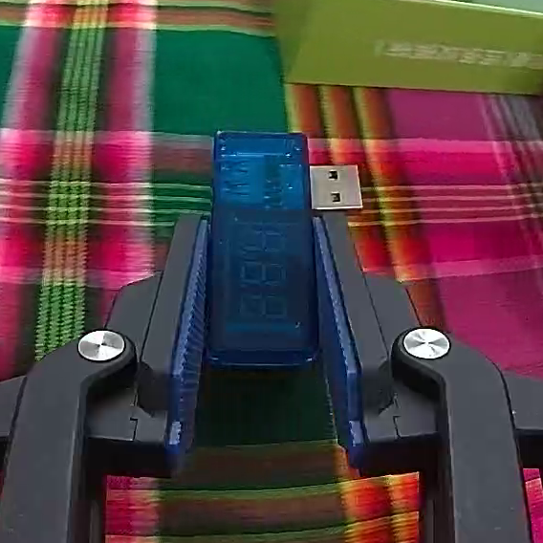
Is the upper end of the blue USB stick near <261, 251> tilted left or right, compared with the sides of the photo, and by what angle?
1° left.
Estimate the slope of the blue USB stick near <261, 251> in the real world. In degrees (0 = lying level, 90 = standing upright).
5°.
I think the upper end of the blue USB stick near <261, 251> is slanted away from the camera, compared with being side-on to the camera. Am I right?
Yep.
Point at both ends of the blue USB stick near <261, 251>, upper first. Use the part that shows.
<259, 133> and <264, 368>
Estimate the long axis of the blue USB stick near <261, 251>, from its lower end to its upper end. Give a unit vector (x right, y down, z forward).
x=-0.03, y=-0.96, z=0.27
